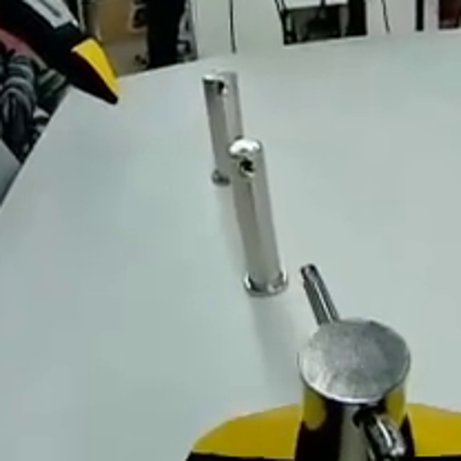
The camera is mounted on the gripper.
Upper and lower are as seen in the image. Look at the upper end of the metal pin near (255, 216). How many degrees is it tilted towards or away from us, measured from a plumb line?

3° towards us

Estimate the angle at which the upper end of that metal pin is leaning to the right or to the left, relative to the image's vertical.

8° to the left

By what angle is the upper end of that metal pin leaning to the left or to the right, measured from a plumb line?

1° to the right

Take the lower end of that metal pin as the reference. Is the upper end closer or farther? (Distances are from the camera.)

closer

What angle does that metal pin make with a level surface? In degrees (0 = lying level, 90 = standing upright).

87°

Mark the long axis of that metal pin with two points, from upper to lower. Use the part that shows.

(245, 138) and (266, 295)

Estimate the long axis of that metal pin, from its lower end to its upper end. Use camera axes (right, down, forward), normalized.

x=-0.14, y=-0.81, z=-0.57

